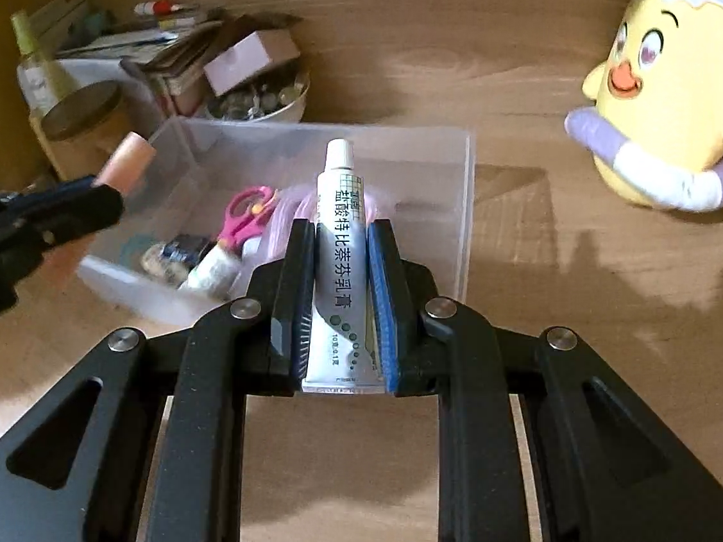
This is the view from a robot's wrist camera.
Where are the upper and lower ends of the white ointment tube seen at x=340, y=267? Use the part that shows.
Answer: x=338, y=139 and x=343, y=394
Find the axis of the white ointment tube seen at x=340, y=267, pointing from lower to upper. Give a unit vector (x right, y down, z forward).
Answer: x=-0.04, y=-0.94, z=0.35
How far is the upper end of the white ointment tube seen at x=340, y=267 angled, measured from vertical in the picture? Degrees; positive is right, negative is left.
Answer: -1
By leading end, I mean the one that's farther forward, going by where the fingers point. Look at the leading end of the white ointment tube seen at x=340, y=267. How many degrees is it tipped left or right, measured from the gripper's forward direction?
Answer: Left by 1 degree.
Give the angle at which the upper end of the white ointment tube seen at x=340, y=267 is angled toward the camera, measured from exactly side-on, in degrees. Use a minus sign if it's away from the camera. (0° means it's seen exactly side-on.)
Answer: -24
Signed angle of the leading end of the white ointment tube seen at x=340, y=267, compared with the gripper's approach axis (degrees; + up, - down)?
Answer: 35
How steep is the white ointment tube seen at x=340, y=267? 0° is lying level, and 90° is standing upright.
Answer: 14 degrees.
